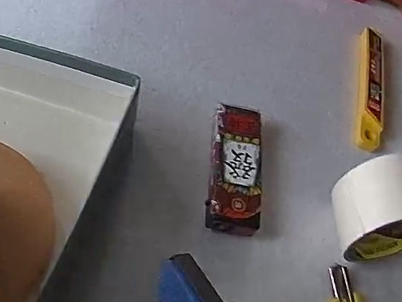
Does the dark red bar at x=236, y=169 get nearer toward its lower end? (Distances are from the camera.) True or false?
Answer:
true
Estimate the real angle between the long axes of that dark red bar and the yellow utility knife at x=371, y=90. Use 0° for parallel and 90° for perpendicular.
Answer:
12°
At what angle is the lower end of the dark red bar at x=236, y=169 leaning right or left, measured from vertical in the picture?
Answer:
4° left
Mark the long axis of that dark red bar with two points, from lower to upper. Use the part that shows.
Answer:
x=230, y=233 and x=239, y=104
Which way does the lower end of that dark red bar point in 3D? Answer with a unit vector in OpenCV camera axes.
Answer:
x=-0.09, y=0.80, z=-0.59
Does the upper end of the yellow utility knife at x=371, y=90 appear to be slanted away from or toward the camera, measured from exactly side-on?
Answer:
away
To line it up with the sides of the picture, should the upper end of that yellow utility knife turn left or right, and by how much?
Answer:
turn it 1° left
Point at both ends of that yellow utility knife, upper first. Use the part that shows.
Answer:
x=370, y=28 and x=368, y=151
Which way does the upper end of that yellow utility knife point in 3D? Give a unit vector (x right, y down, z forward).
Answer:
x=0.30, y=-0.77, z=0.57
